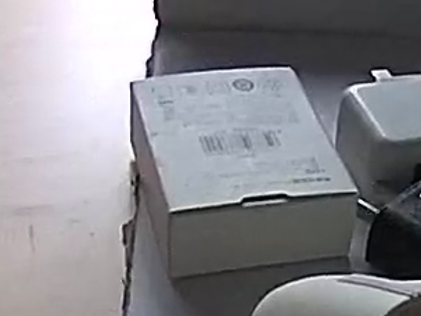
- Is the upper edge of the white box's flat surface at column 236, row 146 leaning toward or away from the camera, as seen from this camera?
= Away.
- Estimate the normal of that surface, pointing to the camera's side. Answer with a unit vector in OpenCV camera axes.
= [0.03, -0.82, -0.58]
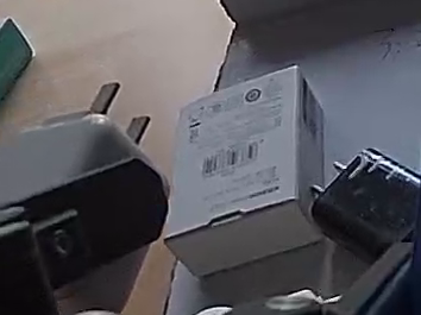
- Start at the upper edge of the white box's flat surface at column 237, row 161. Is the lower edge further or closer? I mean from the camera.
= Closer.
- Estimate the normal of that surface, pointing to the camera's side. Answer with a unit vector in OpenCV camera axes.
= [-0.51, -0.63, -0.59]
